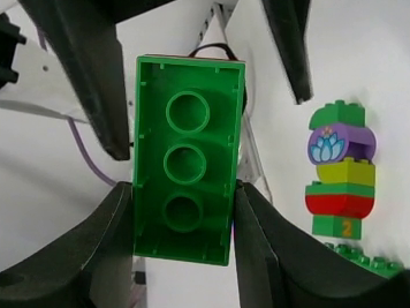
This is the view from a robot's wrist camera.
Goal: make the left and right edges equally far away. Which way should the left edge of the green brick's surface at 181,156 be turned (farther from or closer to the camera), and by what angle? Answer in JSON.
{"turn": "closer", "degrees": 8}
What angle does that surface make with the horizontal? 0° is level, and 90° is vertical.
67 degrees
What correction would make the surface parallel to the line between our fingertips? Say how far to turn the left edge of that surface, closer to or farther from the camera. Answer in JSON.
{"turn": "closer", "degrees": 7}
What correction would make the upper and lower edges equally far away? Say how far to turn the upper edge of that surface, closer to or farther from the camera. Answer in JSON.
{"turn": "farther", "degrees": 15}
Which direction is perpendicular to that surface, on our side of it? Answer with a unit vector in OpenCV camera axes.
[-0.08, 0.25, -0.97]
